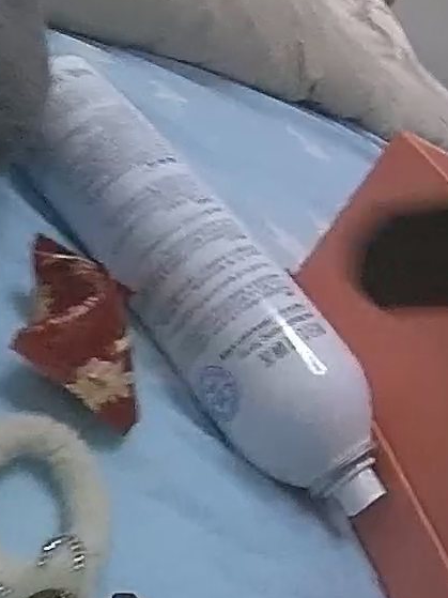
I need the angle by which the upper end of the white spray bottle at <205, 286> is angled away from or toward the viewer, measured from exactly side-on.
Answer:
Away from the viewer by 22 degrees.
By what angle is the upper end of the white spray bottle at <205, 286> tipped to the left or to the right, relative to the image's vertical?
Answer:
To the left by 37 degrees.
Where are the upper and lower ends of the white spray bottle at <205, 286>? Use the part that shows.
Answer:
<33, 75> and <362, 510>
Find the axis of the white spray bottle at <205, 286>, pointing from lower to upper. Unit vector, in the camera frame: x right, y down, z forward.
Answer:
[-0.57, -0.76, 0.31]
